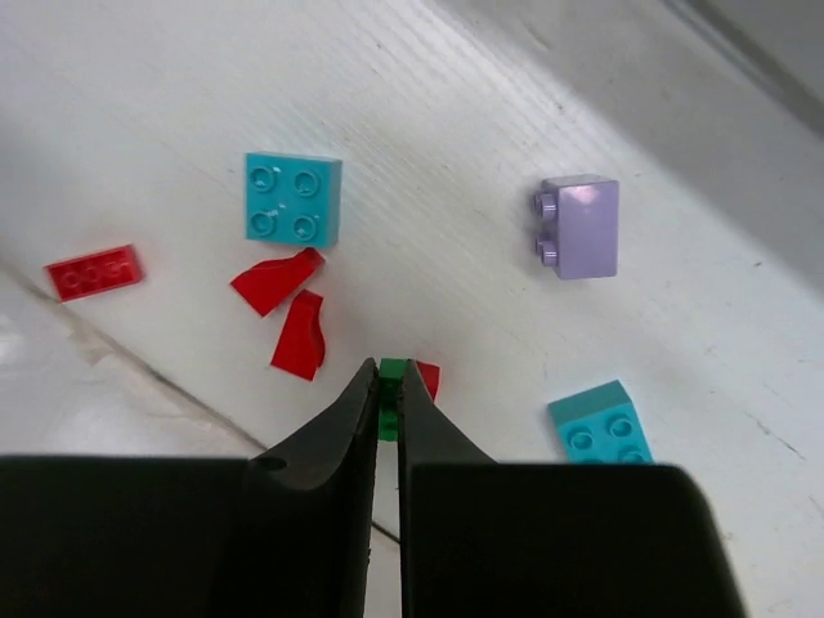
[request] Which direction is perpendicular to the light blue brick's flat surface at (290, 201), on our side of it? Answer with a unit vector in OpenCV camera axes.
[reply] (-0.05, 0.31, -0.95)
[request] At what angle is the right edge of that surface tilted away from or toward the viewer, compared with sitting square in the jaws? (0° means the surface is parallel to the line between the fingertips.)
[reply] Toward the viewer by 3°
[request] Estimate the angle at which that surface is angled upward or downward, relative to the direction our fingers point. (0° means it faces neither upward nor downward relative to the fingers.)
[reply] Upward by 32°
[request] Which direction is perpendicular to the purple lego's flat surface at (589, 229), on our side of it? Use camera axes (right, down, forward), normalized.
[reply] (-0.09, 0.29, -0.95)
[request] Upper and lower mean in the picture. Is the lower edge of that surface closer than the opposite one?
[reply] Nope
